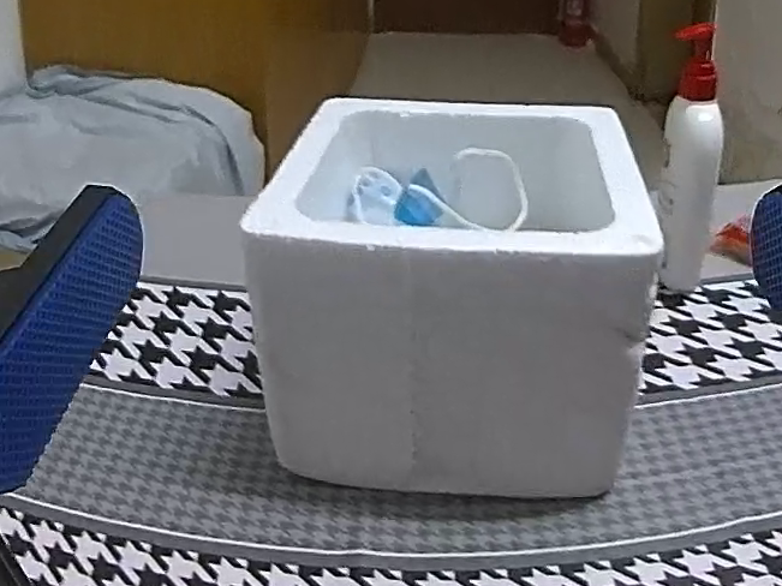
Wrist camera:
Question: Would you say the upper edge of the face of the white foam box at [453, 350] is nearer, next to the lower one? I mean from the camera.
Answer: yes

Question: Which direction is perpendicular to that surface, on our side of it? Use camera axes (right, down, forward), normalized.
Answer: (-0.14, 0.57, -0.81)

